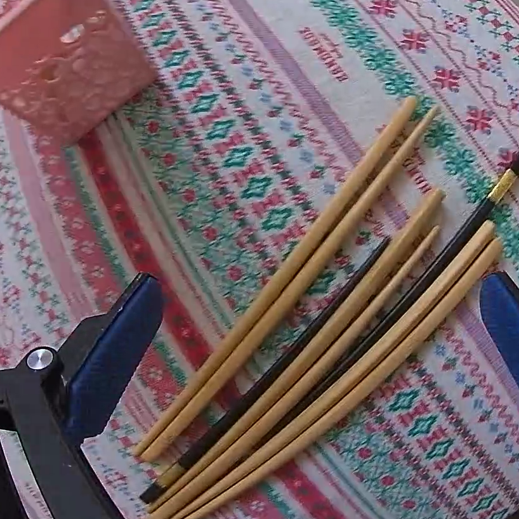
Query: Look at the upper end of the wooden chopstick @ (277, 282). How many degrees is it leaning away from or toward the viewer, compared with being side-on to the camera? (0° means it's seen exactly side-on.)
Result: toward by 6°
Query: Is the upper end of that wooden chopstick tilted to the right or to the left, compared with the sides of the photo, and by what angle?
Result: right by 38°
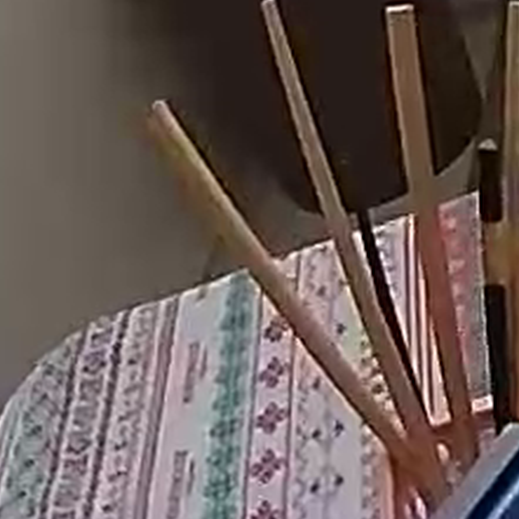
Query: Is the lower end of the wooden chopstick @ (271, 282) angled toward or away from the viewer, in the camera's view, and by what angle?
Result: away by 2°
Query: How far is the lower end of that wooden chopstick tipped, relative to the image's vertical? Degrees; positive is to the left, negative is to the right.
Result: -37
